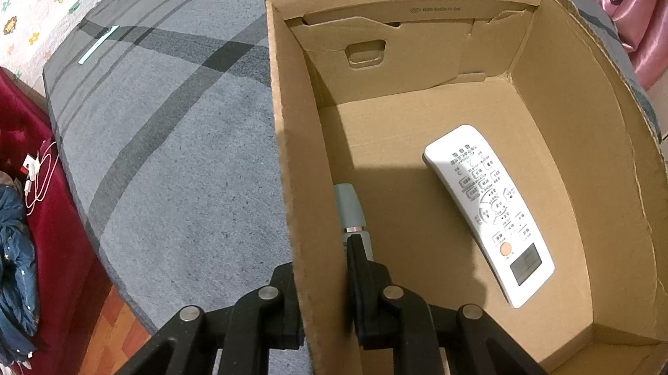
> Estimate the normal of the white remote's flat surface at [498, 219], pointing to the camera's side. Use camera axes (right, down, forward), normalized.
(-0.09, -0.25, -0.96)
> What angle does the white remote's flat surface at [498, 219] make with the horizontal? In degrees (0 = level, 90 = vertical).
7°.
